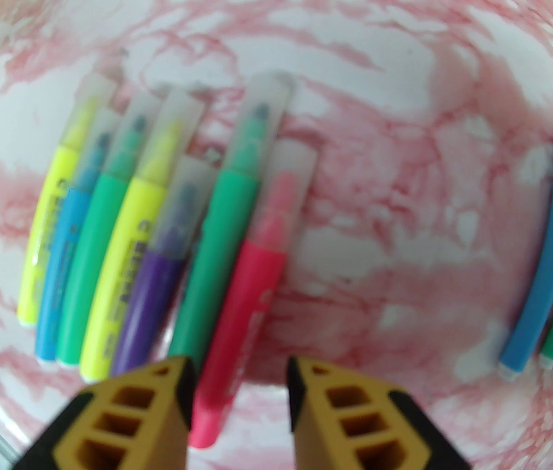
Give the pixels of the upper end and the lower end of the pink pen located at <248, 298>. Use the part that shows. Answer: <299, 141> and <193, 446>
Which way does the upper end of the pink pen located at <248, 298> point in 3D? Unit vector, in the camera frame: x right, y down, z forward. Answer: [0.31, -0.95, -0.01]
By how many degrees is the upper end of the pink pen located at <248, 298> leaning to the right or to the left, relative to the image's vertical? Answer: 19 deg right
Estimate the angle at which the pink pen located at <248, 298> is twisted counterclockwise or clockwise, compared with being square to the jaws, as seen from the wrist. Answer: 21 deg CW
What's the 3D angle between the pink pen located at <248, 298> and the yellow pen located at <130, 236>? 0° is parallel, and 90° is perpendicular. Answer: 4 deg
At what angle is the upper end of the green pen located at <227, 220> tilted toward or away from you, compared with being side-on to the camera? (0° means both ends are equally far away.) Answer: 3 deg away
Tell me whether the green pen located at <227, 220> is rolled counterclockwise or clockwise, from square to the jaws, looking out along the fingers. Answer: CW
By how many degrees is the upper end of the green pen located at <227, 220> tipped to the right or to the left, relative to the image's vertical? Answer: 17 deg right
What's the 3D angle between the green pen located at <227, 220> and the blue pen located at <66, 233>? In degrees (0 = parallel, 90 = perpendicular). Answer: 7 deg
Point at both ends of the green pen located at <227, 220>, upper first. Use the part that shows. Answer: <274, 71> and <182, 369>
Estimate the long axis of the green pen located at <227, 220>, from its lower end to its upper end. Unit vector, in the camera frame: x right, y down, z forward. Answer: [0.29, -0.96, 0.04]
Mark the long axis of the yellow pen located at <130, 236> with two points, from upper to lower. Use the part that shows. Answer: <189, 92> and <90, 382>
